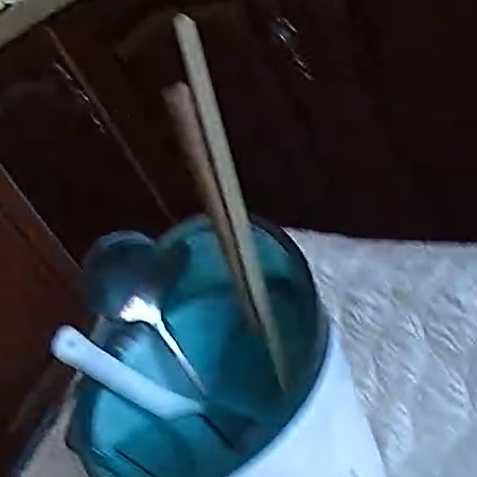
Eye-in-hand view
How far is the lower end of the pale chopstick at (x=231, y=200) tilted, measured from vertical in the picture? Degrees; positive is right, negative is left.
15

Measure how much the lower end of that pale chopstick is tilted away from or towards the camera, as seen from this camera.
5 deg away.

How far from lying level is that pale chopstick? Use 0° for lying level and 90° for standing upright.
64 deg.

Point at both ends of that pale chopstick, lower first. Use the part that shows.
(x=286, y=389) and (x=182, y=12)

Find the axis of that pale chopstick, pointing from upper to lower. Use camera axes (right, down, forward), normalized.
(0.28, 0.95, 0.13)

